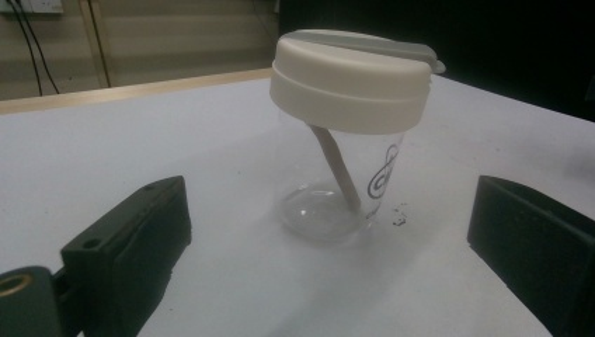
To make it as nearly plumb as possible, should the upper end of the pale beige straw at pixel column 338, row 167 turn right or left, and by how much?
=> Turn it 29° right
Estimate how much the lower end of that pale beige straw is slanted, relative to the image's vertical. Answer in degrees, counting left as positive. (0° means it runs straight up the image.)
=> -24
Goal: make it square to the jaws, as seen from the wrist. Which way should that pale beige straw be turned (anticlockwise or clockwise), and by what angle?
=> Turn it 25° clockwise
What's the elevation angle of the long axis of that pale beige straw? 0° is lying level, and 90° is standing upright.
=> 60°
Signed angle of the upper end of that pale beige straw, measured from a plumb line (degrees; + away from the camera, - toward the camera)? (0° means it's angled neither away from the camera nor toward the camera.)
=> -11
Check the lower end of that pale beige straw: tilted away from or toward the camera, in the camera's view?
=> Away from the camera
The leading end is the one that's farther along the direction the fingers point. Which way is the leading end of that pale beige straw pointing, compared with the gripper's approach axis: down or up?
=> Down
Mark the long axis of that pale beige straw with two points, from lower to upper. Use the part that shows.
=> column 358, row 212 and column 317, row 122
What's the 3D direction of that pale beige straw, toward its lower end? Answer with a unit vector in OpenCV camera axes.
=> x=0.41, y=0.73, z=0.55
